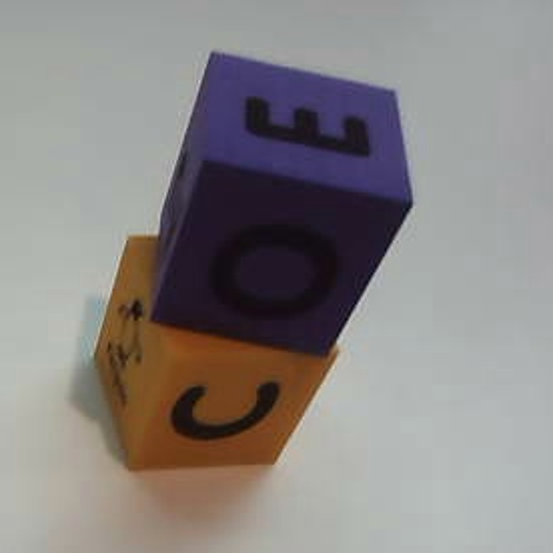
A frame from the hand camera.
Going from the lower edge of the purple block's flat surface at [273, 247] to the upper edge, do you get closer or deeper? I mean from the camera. Closer.
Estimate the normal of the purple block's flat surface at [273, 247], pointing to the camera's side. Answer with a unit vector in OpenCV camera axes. x=0.03, y=0.62, z=-0.79
